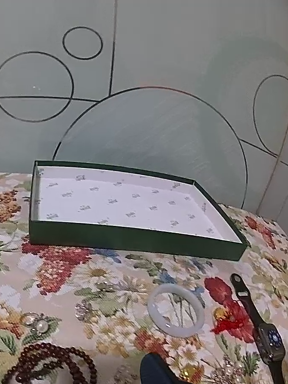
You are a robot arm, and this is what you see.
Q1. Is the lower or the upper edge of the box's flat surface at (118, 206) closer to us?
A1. lower

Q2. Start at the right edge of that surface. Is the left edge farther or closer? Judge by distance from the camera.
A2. closer

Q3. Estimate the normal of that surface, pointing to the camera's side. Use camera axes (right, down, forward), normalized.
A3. (0.26, -0.87, -0.41)

